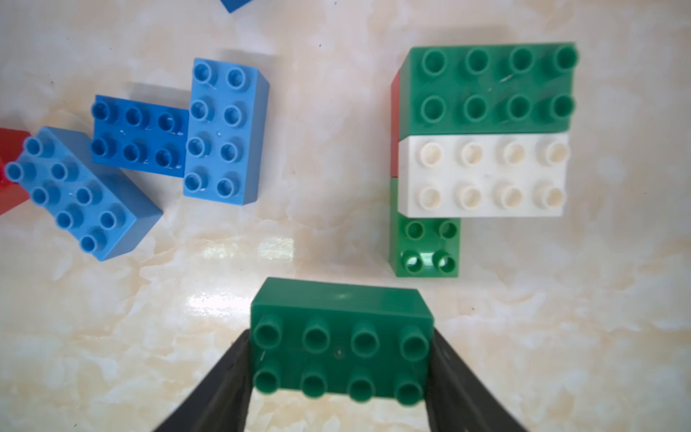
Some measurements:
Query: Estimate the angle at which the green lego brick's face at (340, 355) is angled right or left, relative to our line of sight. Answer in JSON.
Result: {"direction": "right", "degrees": 2}
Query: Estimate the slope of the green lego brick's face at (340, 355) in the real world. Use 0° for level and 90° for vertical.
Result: 3°
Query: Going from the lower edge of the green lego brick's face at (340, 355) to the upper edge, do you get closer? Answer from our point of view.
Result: yep
